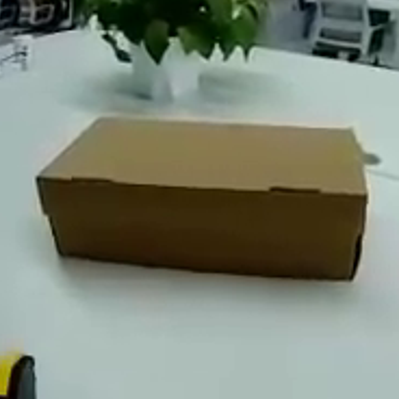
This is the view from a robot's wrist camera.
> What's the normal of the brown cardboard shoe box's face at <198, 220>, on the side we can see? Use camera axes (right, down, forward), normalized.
[-0.22, 0.50, -0.84]
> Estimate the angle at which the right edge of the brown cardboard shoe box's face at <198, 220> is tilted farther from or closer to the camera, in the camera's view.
15° closer
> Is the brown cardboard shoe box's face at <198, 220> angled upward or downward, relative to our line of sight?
down
